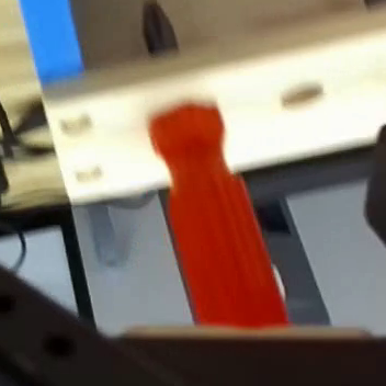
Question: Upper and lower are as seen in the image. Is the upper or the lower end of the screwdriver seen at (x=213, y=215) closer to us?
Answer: lower

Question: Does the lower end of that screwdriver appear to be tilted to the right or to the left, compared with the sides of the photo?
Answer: right

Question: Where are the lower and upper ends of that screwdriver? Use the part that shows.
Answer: (x=247, y=335) and (x=182, y=105)

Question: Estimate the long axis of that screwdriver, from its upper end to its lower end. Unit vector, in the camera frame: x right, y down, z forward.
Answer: (0.22, 0.89, -0.40)

